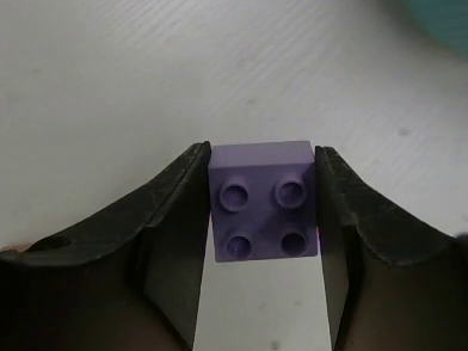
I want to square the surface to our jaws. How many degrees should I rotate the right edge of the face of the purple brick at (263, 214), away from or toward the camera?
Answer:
Turn it 3 deg toward the camera.
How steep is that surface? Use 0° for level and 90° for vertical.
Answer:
12 deg.
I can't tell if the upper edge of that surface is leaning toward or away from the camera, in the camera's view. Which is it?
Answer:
Toward the camera.
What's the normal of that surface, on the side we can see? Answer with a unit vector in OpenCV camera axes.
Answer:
[-0.05, 0.34, -0.94]
